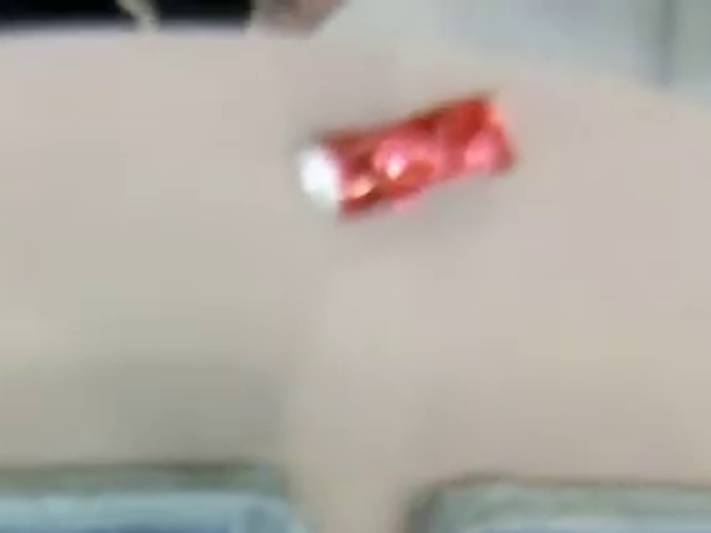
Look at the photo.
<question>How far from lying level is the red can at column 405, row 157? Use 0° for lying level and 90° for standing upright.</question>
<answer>2°</answer>
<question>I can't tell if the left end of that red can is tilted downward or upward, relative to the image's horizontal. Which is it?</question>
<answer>down</answer>
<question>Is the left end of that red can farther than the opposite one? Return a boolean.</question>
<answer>false</answer>
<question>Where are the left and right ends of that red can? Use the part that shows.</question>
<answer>column 305, row 190 and column 504, row 127</answer>
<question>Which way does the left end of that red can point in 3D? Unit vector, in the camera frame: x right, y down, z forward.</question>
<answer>[-0.91, 0.34, -0.23]</answer>
